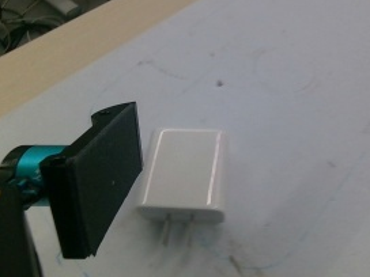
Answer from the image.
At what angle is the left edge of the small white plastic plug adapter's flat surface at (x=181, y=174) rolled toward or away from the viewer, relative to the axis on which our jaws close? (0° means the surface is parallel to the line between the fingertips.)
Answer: Toward by 1 deg.
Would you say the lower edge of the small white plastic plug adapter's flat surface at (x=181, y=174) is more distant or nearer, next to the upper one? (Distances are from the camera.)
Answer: Nearer.
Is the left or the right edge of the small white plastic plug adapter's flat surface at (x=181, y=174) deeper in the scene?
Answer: Left.
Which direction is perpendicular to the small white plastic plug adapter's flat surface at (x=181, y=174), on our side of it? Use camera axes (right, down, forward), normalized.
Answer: (-0.11, -0.53, -0.84)
